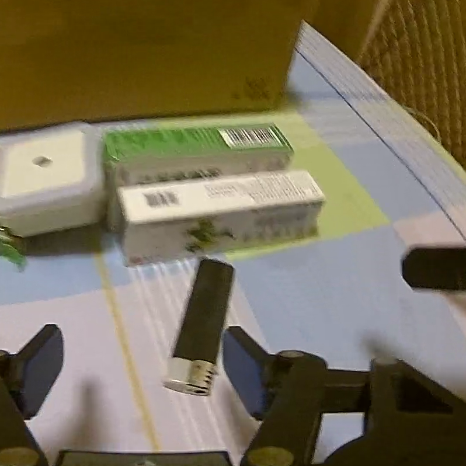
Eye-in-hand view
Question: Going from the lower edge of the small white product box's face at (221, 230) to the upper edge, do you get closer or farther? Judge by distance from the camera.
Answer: closer

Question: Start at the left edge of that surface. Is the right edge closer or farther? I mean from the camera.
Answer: farther

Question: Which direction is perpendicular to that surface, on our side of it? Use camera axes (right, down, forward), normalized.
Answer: (0.37, 0.71, -0.60)

